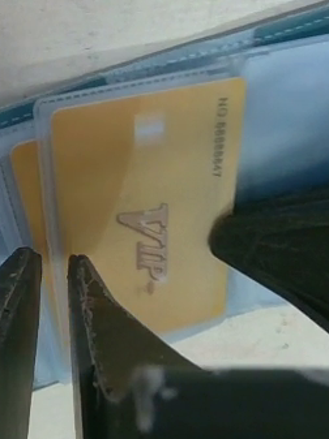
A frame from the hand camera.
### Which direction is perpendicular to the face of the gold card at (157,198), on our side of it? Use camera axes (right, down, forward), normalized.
x=0.36, y=0.51, z=-0.78

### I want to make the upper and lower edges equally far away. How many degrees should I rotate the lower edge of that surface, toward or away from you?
Turn it toward me by 31°.

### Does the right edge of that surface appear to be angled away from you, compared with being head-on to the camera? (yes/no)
Yes.

